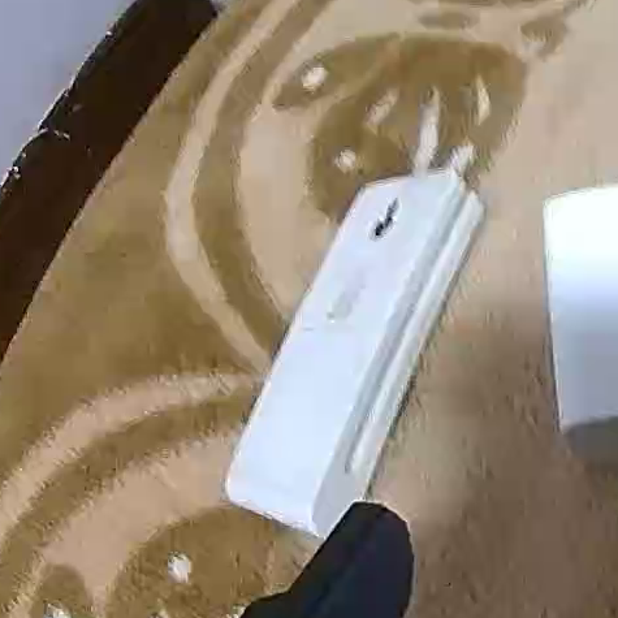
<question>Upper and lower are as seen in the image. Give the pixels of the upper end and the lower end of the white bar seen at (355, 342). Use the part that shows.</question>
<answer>(450, 166) and (272, 524)</answer>
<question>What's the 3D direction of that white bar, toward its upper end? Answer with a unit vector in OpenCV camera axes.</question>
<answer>(0.48, -0.85, 0.24)</answer>
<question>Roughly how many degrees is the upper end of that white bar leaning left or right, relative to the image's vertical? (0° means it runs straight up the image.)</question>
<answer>right by 27°</answer>
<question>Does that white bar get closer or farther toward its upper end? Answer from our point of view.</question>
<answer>farther</answer>
